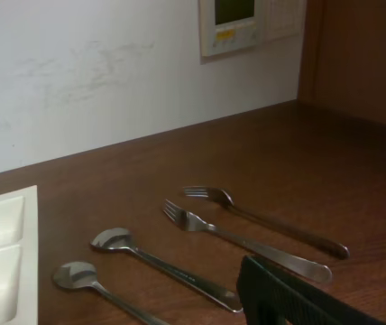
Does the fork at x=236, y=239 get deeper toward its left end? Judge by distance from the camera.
yes

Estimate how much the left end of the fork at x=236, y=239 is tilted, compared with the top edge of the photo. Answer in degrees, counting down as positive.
-22

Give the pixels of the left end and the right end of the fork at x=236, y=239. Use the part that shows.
x=162, y=209 and x=331, y=278

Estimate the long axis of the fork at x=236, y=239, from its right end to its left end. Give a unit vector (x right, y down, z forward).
[-0.86, -0.22, 0.47]

